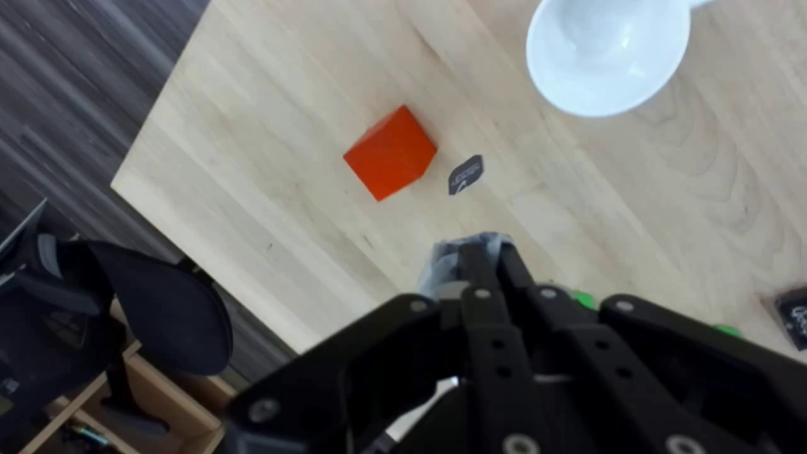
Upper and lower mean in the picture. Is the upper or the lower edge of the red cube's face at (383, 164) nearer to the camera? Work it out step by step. Normal (right, down, forward): [-0.34, 0.51, -0.79]
Result: upper
